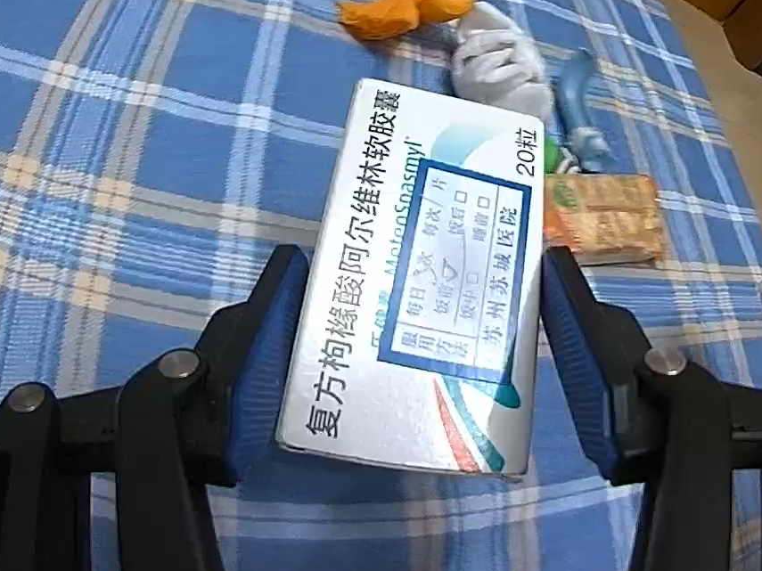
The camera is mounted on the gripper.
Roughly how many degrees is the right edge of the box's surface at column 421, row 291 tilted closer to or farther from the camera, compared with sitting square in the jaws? Farther from the camera by 10 degrees.
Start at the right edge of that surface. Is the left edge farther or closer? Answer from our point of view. Closer.
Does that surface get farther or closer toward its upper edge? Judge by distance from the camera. Farther.
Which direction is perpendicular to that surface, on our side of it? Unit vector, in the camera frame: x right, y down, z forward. [0.10, -0.28, -0.96]
